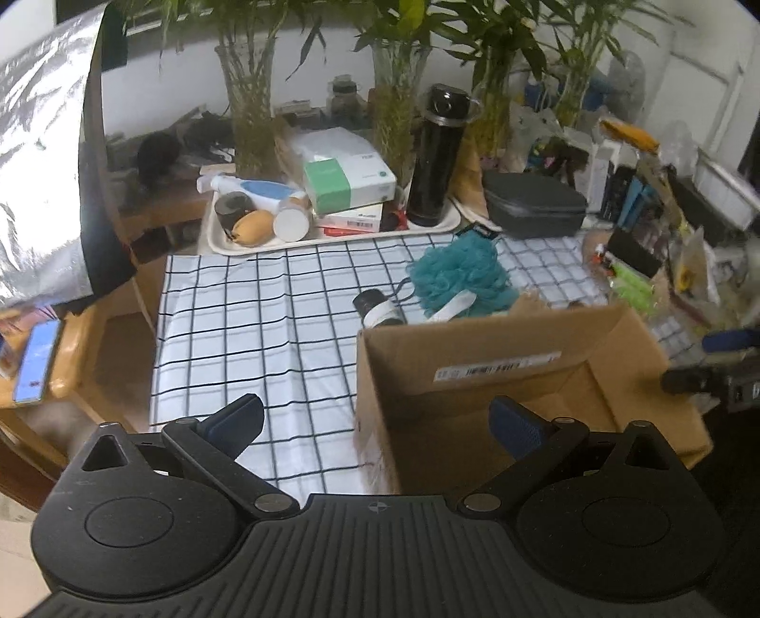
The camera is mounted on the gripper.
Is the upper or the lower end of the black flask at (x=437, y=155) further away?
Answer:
Lower
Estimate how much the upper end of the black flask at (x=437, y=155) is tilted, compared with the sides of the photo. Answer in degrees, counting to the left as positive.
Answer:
-12
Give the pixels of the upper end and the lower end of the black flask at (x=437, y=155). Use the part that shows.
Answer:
(x=452, y=86) and (x=422, y=225)
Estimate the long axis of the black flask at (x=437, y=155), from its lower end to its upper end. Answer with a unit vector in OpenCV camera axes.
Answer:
(0.11, -0.66, -0.75)
